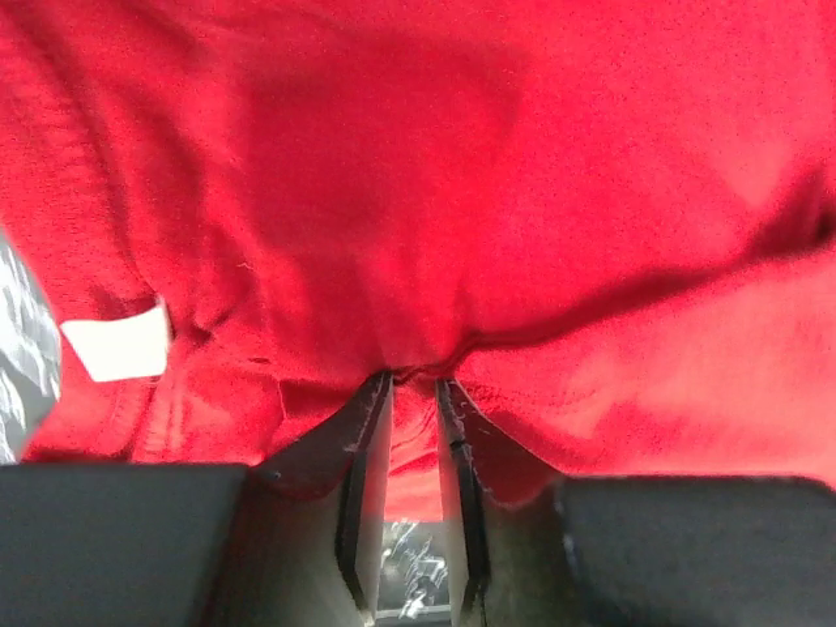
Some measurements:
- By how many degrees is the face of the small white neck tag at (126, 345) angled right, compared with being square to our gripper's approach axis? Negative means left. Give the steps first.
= Normal (right, down, forward): [0.12, 0.59, -0.80]
Fingers: [0.01, -0.76, 0.66]
Result: 8
